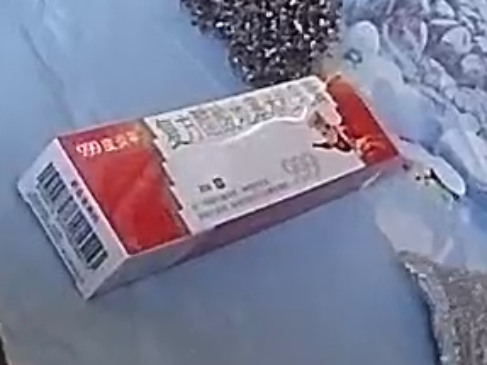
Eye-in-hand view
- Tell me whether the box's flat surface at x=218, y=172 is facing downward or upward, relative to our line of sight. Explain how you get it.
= Normal (right, down, forward): [0.56, -0.55, -0.62]
Result: upward
